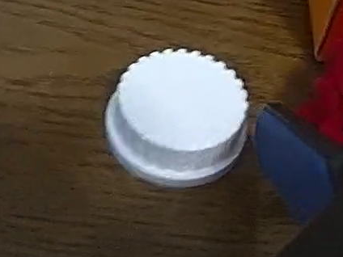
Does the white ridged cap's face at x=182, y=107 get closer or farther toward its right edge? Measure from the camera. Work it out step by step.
Normal (right, down, forward): [0.15, -0.55, -0.82]
Result: farther
